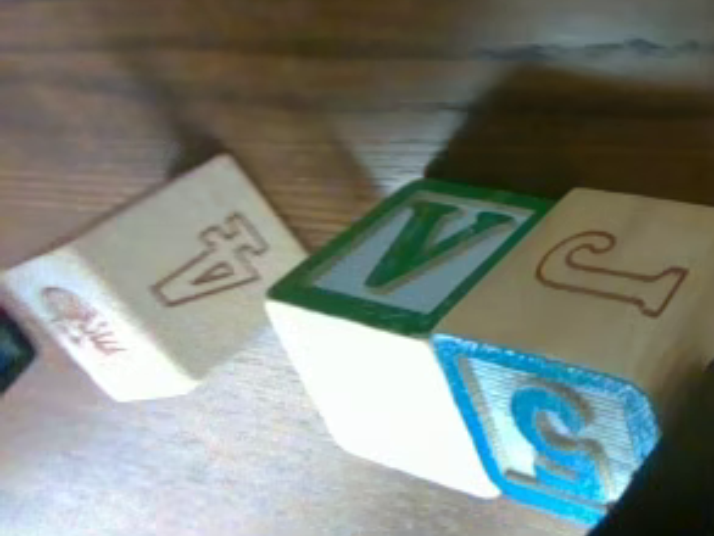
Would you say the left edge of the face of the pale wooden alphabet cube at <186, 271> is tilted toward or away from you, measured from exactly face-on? Toward.
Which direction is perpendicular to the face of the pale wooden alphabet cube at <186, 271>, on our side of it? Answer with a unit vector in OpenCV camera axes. (0.50, -0.09, -0.86)
